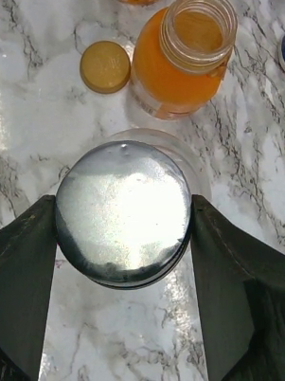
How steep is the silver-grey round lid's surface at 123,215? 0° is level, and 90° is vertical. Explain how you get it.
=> Normal (right, down, forward): [-0.05, -0.20, -0.98]
Up: [0.09, 0.02, -1.00]
Result: 15°
